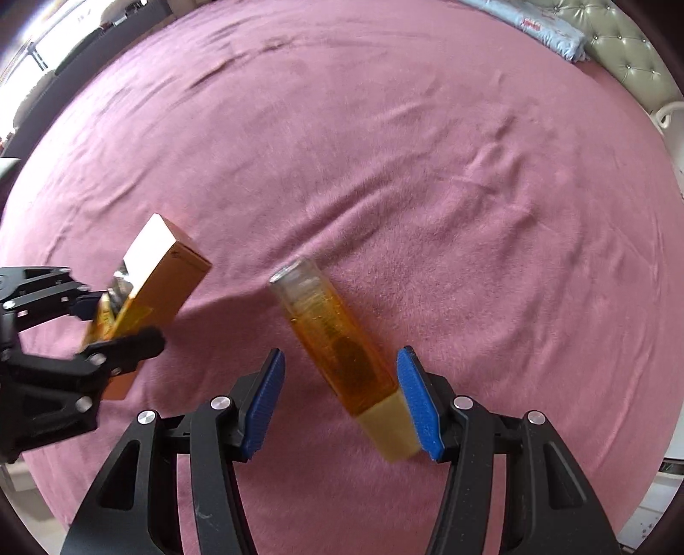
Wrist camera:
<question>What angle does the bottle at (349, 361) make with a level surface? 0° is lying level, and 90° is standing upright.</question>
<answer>0°.</answer>
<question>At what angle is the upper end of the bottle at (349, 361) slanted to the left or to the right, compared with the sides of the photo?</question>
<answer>To the left by 33°.</answer>
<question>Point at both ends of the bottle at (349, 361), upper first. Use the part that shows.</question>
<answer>(289, 264) and (413, 454)</answer>
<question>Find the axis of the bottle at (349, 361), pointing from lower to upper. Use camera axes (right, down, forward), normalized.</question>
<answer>(-0.54, -0.81, 0.24)</answer>
